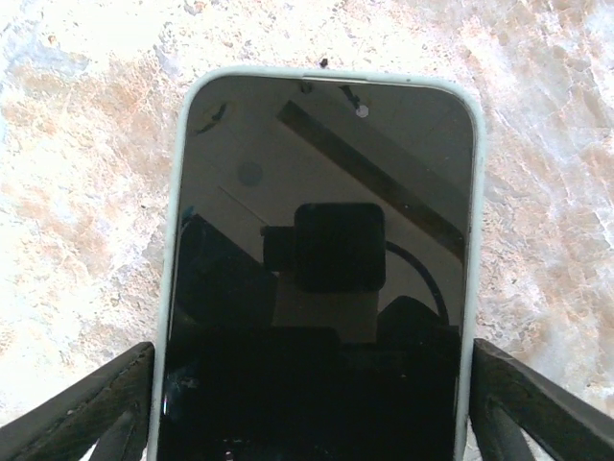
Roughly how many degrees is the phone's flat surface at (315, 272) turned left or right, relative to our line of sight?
right by 1 degree
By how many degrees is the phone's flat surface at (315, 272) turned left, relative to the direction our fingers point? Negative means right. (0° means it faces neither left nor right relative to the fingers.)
-1
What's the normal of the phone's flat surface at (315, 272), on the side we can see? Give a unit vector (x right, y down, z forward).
x=0.00, y=-0.06, z=-1.00
